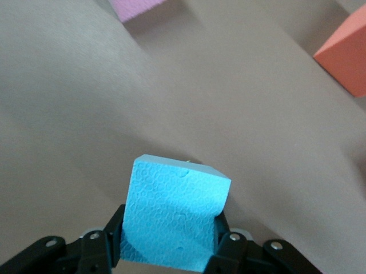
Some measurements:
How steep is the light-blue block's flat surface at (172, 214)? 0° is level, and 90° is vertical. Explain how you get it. Normal (right, down, forward): [0.09, 0.00, -1.00]
Up: [0.05, -0.05, -1.00]
Result: 4°
